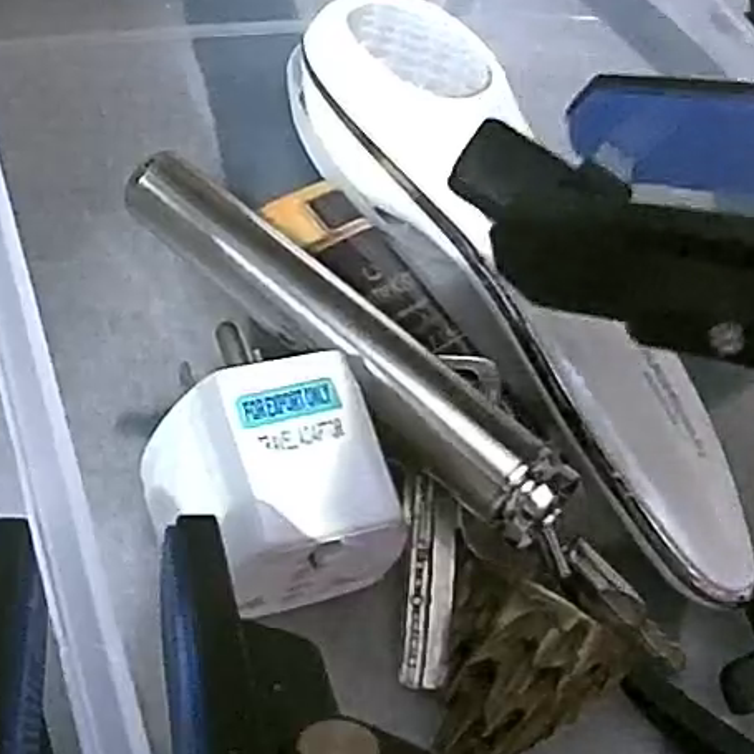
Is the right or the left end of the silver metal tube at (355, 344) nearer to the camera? right
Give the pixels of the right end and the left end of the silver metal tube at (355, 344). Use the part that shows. (566, 526) and (140, 166)
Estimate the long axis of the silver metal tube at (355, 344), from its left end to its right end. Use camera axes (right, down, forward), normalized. [0.71, 0.60, -0.38]
